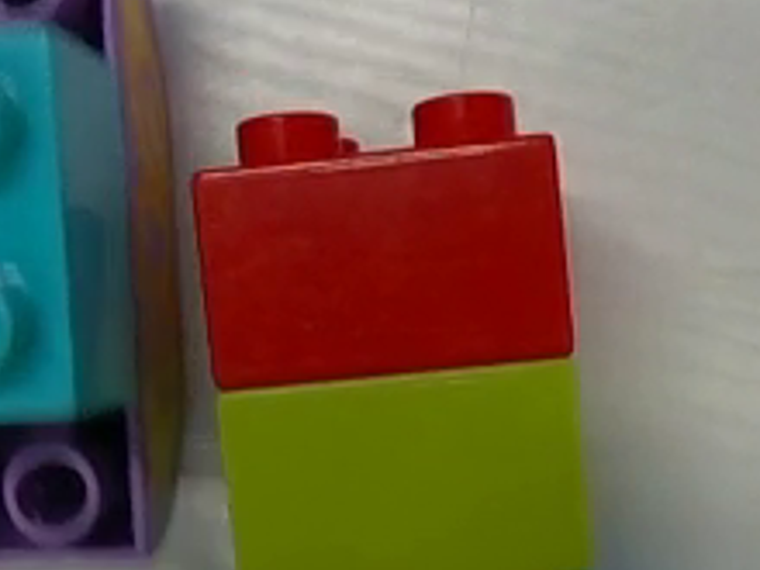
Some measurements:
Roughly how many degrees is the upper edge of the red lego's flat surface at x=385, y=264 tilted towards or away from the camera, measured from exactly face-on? away by 6°
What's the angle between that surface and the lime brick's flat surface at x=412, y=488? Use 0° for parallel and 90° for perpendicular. 1°
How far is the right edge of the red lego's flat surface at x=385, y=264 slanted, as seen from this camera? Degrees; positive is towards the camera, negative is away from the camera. 5
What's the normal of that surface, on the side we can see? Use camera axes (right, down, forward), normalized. x=-0.09, y=-0.08, z=-0.99
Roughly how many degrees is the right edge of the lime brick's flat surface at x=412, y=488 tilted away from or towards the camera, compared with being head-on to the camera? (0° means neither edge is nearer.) towards by 4°
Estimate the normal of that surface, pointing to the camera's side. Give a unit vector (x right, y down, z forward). x=-0.09, y=-0.07, z=-0.99
